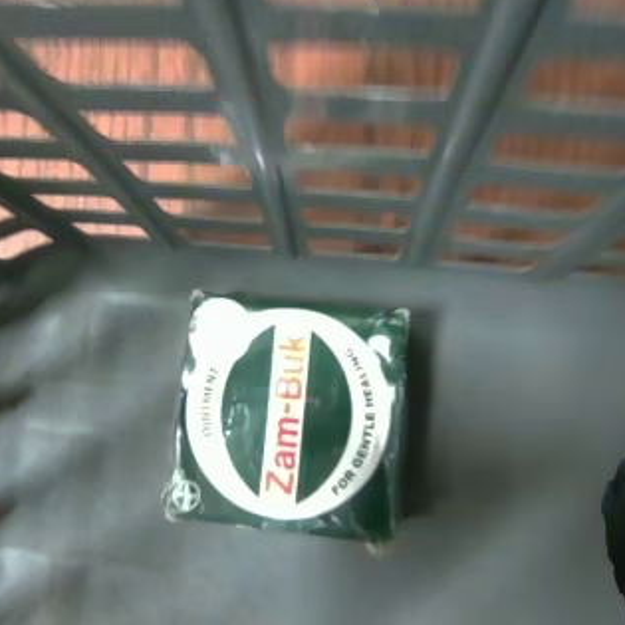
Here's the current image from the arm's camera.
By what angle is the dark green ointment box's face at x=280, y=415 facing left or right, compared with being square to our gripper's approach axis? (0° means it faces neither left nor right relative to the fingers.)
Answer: 7 degrees left
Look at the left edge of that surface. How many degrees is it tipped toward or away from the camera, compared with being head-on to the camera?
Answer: 6 degrees away
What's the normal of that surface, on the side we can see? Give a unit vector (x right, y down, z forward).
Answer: x=-0.06, y=-0.07, z=-1.00
